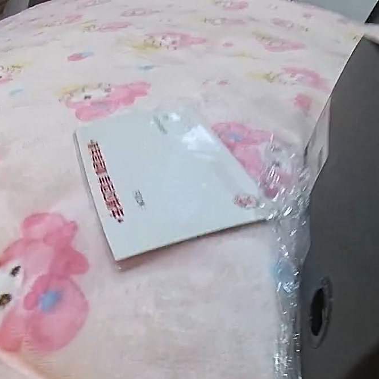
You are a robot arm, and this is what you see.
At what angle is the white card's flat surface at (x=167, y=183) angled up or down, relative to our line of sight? 53 deg up
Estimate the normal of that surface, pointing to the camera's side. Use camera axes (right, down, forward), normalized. (0.09, -0.79, -0.61)
